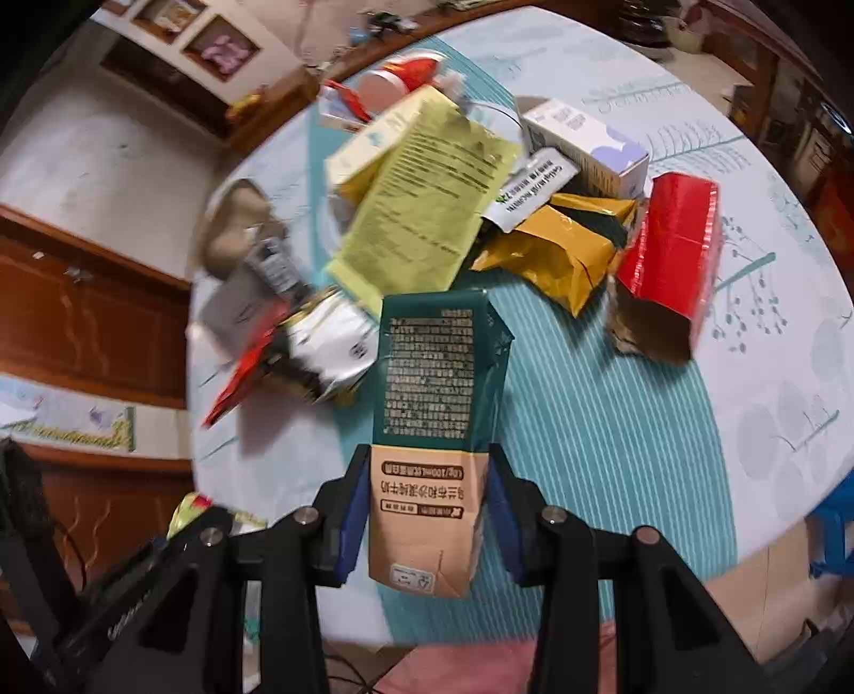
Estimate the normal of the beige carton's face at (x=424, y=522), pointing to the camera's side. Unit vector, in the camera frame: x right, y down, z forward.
(-0.19, -0.17, -0.97)
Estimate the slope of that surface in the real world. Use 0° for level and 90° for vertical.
14 degrees
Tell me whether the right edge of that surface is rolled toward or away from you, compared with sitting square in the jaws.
Toward me
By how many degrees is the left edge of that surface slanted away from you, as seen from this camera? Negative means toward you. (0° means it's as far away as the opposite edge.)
12
